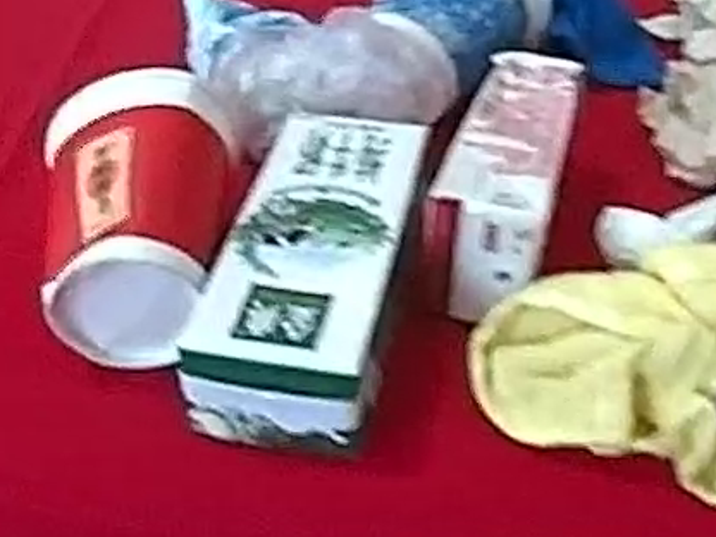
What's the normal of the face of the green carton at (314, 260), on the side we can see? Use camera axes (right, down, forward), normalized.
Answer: [-0.01, -0.75, -0.66]
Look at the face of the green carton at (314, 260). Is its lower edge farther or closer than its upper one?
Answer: closer
